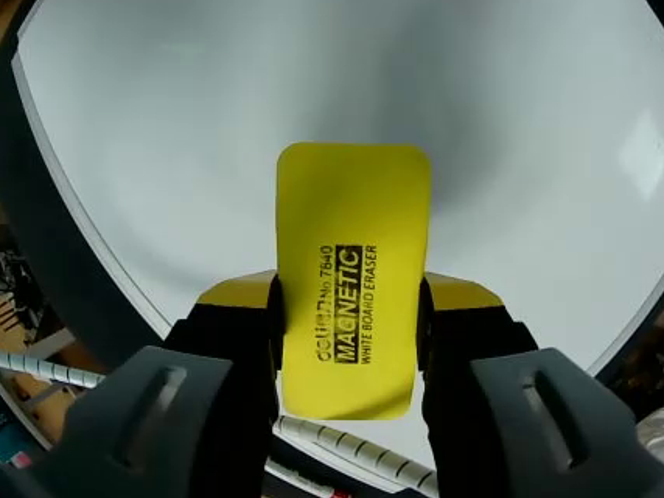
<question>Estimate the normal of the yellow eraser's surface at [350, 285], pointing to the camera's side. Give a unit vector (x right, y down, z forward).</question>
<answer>x=-0.06, y=0.22, z=-0.97</answer>
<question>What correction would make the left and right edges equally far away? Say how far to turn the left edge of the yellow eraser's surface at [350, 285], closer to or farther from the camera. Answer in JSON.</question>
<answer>{"turn": "none", "degrees": 0}</answer>
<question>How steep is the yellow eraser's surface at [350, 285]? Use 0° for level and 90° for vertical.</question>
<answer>5 degrees</answer>
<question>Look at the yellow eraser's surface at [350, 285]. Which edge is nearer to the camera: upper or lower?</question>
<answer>The upper edge</answer>
